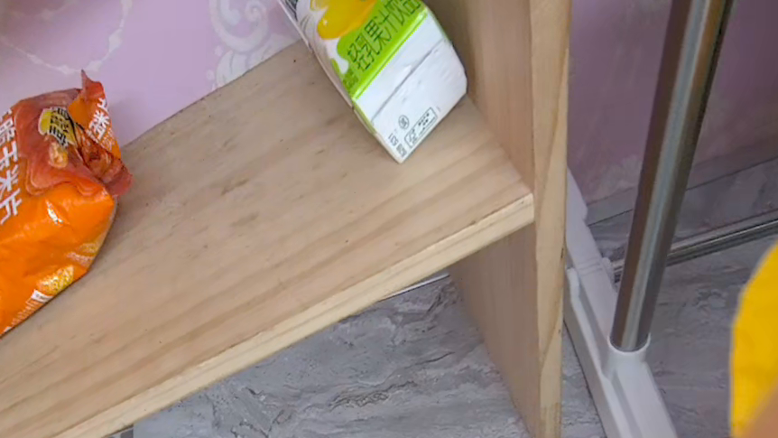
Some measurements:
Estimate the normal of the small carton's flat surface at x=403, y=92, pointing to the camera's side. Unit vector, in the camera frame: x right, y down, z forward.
(0.37, 0.52, -0.77)

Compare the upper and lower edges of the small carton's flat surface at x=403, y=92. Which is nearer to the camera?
The upper edge

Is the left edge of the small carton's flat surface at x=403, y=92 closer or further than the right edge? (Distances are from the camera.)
Closer

